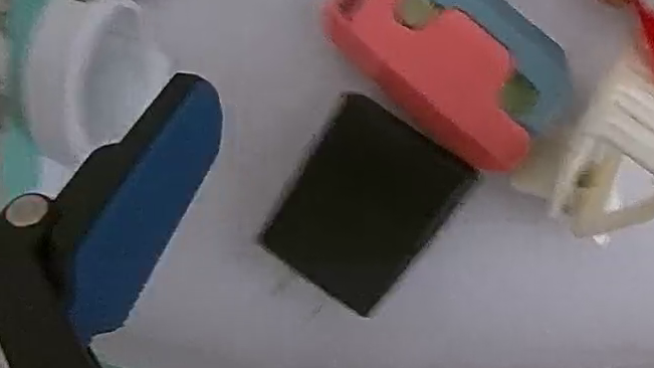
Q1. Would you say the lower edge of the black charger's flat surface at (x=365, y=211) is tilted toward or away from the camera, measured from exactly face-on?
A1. Away

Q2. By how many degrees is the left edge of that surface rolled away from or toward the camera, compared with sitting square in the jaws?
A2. 2° away

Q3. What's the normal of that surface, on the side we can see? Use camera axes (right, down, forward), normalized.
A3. (-0.26, 0.15, -0.95)

